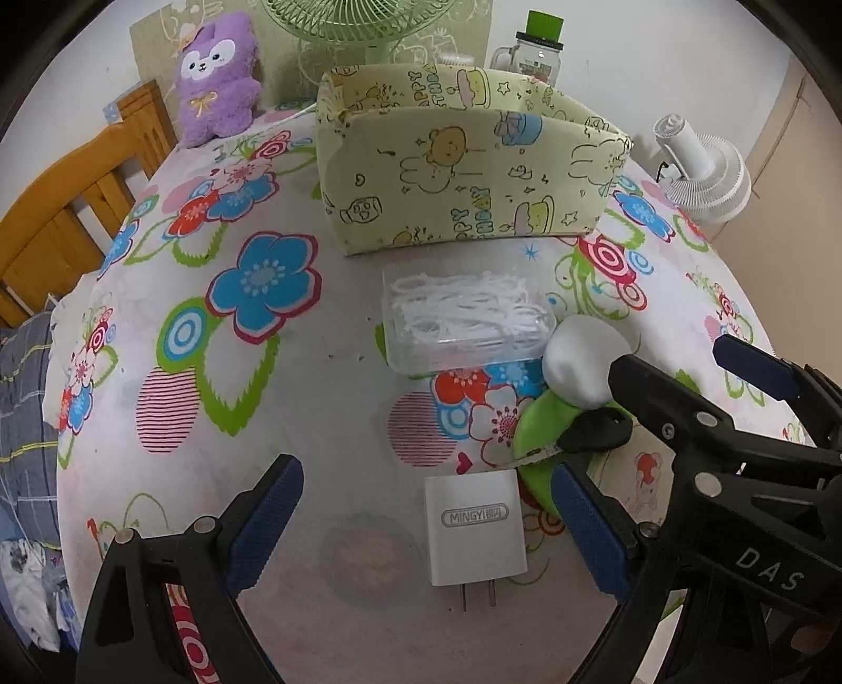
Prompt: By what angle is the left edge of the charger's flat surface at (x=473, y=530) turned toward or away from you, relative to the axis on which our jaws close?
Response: 3 deg toward

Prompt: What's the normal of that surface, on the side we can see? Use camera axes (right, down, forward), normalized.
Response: x=0.06, y=-0.51, z=-0.86

